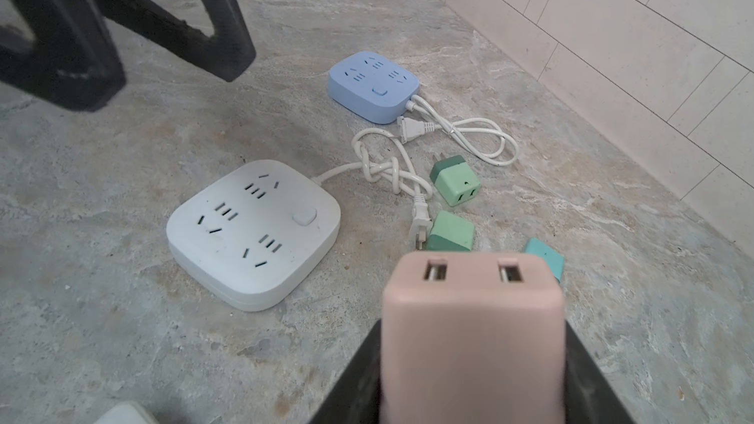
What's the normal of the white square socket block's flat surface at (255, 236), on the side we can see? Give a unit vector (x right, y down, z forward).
x=0.16, y=-0.58, z=-0.80

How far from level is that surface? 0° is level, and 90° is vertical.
0 degrees

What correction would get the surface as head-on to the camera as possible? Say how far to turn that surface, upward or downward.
Turn it 33 degrees downward

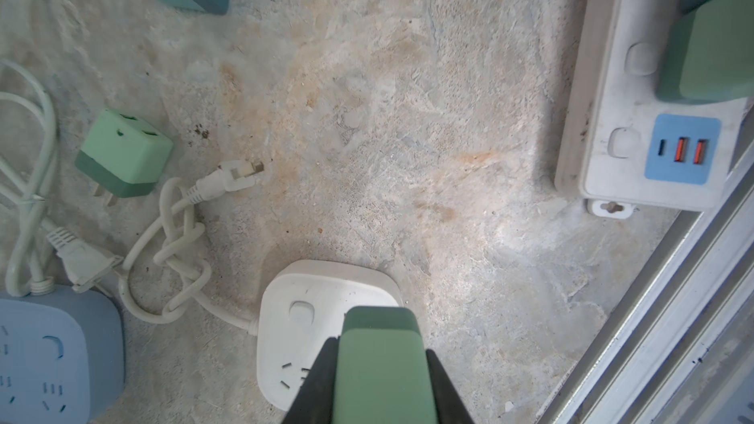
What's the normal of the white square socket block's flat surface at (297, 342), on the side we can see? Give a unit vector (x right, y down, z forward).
x=-0.07, y=0.17, z=-0.98

